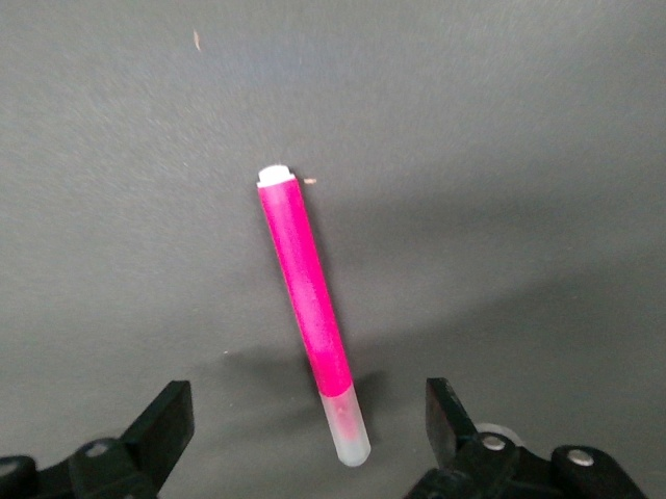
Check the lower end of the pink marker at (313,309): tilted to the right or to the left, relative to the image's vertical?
to the right
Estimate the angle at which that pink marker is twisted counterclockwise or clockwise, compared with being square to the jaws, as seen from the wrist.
14 deg counterclockwise
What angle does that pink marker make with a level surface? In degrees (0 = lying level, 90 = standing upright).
1 deg
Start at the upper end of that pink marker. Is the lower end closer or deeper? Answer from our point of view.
deeper
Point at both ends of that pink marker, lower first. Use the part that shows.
(359,465) and (272,165)
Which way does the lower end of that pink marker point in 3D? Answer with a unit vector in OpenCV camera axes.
(0.25, 0.95, 0.20)
